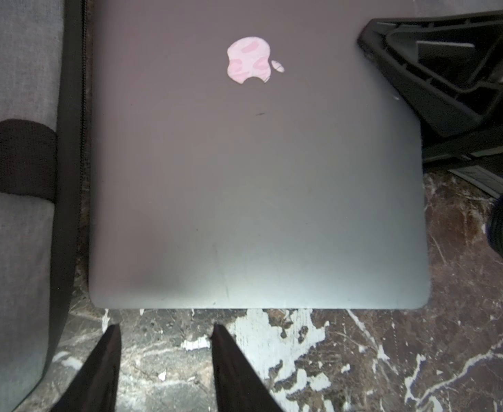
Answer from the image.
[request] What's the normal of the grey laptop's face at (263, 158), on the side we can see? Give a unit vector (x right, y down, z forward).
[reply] x=0.41, y=-0.02, z=-0.91
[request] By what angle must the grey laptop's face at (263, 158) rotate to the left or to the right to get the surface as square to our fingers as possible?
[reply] turn it left by 4°
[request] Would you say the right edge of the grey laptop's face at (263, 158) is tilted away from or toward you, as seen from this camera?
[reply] away
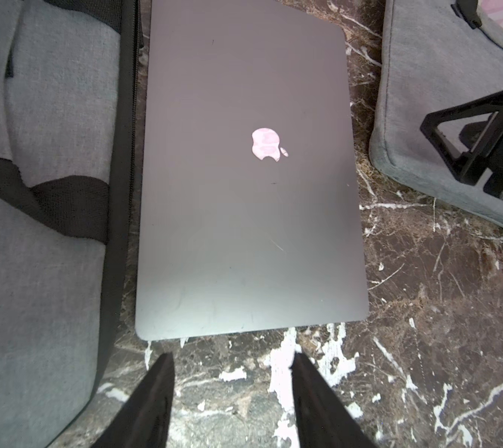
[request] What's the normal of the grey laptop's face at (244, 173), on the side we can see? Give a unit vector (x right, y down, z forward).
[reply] x=0.39, y=-0.16, z=-0.90
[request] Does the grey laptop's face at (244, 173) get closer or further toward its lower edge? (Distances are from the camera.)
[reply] closer
